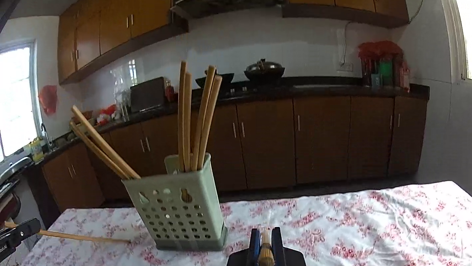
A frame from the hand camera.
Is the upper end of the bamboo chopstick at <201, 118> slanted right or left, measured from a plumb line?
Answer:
Right
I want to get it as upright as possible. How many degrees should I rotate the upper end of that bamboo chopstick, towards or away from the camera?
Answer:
Turn it away from the camera by 21 degrees
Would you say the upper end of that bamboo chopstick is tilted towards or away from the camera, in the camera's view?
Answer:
Towards the camera
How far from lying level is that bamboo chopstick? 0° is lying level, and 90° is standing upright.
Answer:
63 degrees
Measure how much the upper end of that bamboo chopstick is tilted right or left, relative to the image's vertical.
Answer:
Right by 11 degrees
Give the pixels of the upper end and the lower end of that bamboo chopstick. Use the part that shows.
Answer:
<213, 66> and <193, 170>
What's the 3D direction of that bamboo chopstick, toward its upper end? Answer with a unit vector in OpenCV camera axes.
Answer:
(0.24, -0.83, -0.49)
